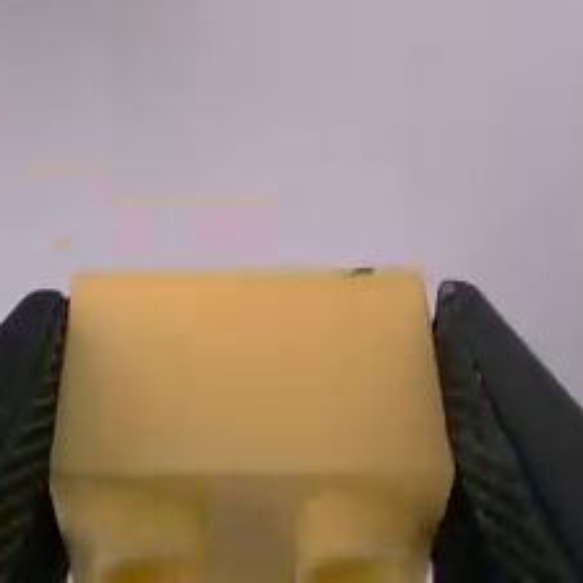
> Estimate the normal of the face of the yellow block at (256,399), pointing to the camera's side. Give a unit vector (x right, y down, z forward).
(0.03, -0.55, -0.83)
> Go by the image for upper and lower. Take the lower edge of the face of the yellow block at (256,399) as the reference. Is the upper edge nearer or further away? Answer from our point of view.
further away
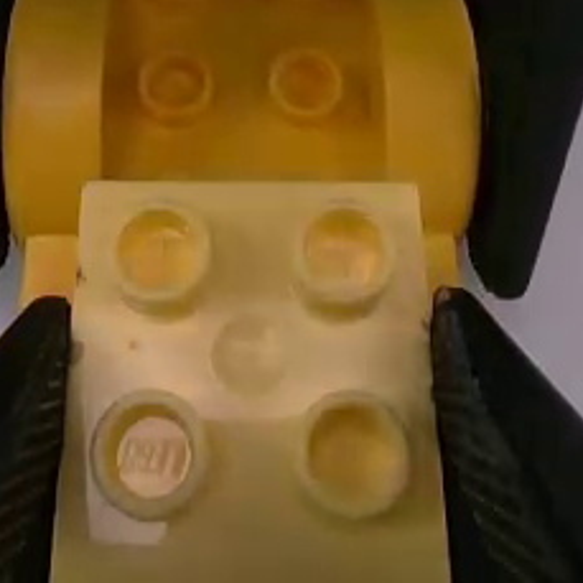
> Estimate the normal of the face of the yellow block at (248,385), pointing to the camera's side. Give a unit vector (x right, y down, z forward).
(0.05, -0.19, -0.98)
